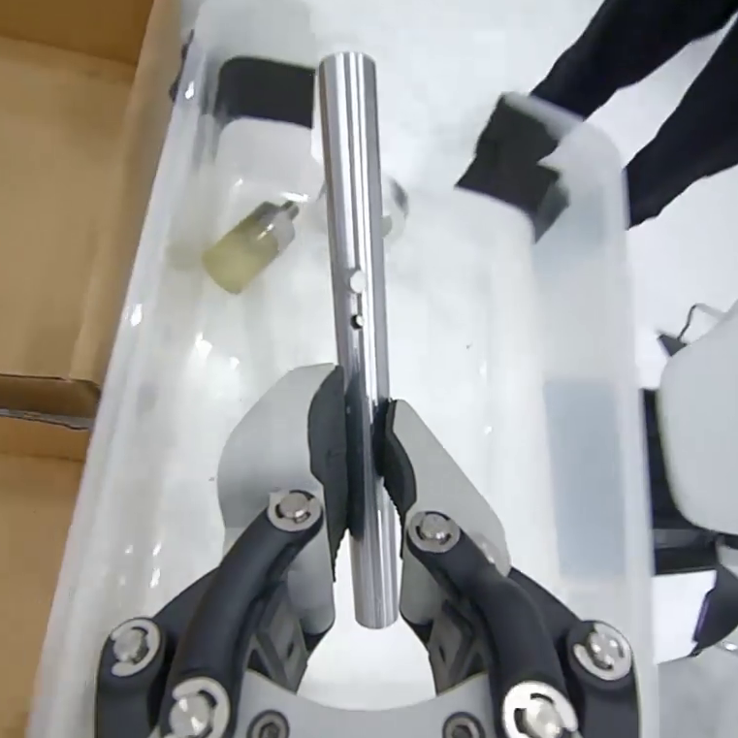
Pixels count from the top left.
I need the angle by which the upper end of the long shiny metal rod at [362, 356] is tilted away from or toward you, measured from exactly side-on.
toward by 4°
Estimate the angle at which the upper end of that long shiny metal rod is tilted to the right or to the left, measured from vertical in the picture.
left by 2°
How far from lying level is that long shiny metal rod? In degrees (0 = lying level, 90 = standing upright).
21°
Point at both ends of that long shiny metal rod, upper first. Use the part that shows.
[350, 52] and [373, 628]
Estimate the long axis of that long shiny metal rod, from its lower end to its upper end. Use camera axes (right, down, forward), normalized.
(-0.04, -1.00, -0.08)
